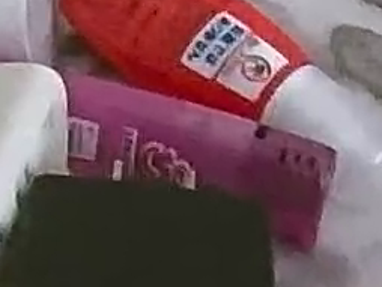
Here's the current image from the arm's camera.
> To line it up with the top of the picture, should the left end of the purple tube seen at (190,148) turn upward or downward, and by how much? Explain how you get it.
Ends: left (45,114); right (332,189)
Result: turn it 15° down
